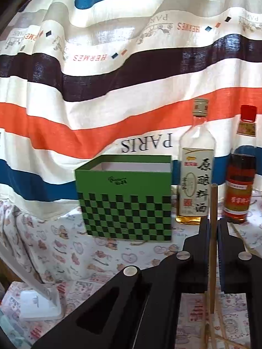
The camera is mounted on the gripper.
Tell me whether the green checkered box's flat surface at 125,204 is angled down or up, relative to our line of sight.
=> Down.
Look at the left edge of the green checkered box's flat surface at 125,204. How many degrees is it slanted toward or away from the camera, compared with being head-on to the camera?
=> 16° away from the camera.
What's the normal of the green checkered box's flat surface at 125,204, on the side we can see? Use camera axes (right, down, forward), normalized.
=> (-0.23, 0.30, -0.92)
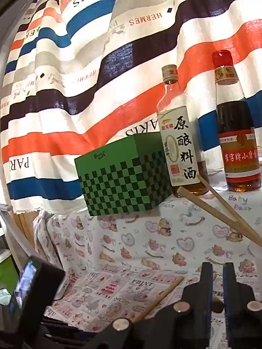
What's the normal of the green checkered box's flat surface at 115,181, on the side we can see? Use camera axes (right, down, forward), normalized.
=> (-0.57, 0.24, -0.78)
